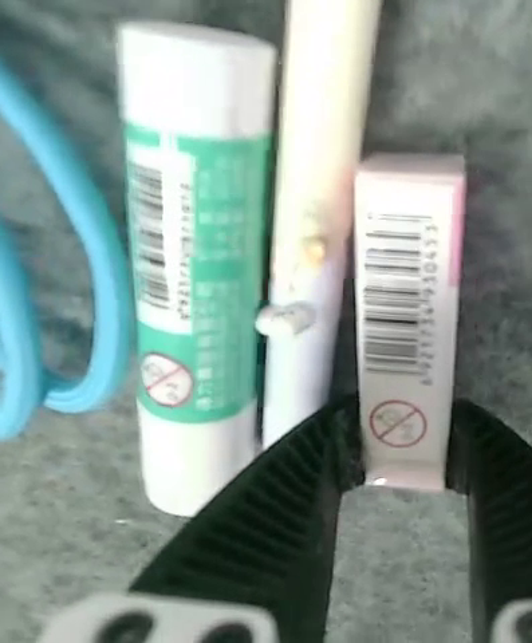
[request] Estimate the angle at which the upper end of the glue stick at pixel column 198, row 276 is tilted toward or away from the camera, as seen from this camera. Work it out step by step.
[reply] Ends: upper column 197, row 26; lower column 199, row 513
Axis, lower to upper (right, down, forward): (0.04, -0.88, -0.46)
Result: toward by 27°
